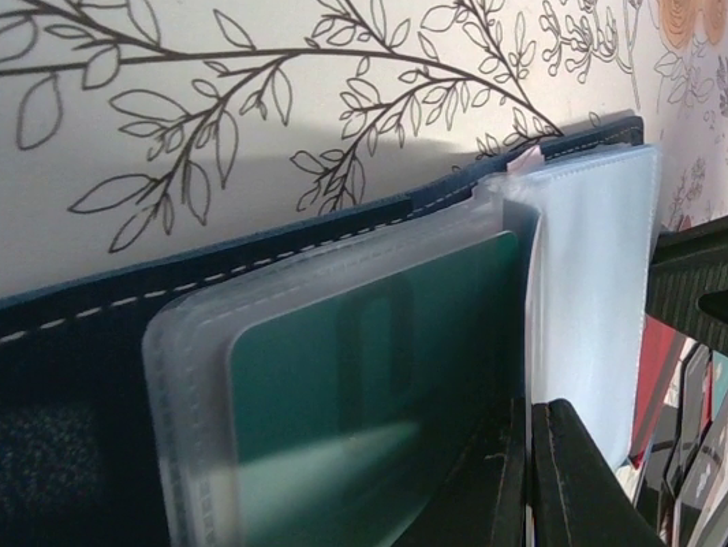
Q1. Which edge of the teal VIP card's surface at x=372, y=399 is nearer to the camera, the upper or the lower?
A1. the upper edge

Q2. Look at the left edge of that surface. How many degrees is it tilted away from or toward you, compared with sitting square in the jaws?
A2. 54 degrees toward me

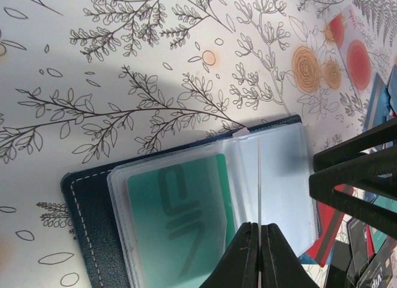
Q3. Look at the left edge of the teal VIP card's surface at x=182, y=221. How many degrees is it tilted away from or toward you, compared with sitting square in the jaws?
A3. 43 degrees toward me

